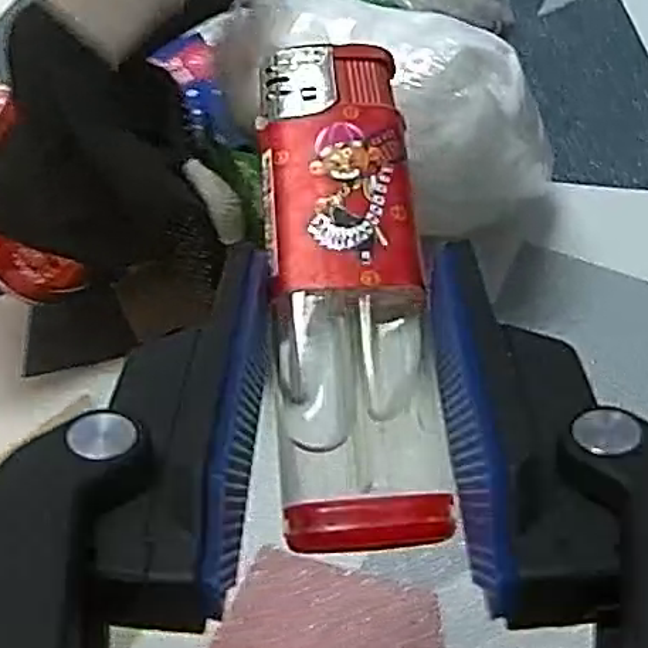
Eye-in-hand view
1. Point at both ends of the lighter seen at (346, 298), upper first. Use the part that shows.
(318, 44) and (376, 549)
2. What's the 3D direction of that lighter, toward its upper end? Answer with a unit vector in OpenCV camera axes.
(-0.09, -0.94, 0.33)
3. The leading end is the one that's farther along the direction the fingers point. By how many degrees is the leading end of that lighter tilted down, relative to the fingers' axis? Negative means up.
-39
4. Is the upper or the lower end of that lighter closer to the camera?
Lower.
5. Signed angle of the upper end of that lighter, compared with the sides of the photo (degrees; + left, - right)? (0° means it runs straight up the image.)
7
